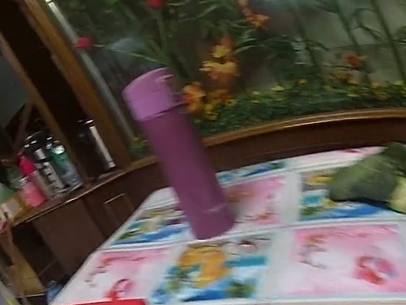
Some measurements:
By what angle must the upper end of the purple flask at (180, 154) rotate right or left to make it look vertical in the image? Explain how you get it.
Ends: upper (138, 76); lower (217, 235)
Result: turn it 26 degrees right
